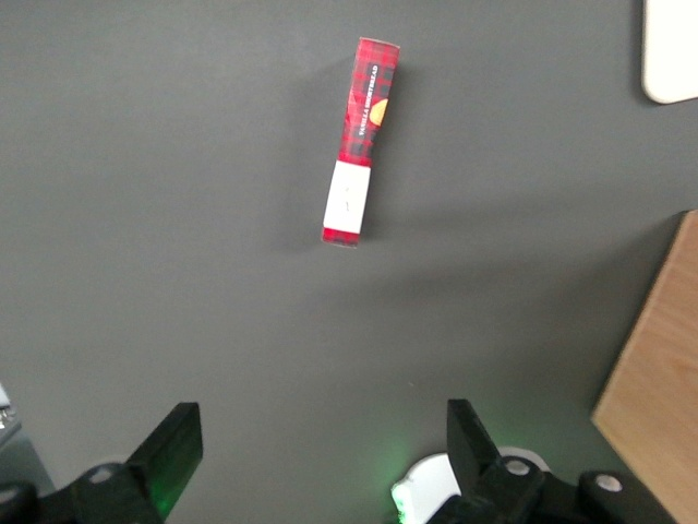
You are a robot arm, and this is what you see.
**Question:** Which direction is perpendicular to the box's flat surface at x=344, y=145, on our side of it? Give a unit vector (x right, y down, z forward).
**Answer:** (0.00, 0.31, -0.95)

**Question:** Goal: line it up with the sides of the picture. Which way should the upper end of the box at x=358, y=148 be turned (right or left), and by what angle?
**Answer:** turn it 12 deg left

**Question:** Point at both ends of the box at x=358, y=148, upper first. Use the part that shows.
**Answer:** x=380, y=41 and x=338, y=244

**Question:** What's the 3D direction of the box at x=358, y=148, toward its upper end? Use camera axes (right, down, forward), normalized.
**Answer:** (0.20, -0.93, -0.31)

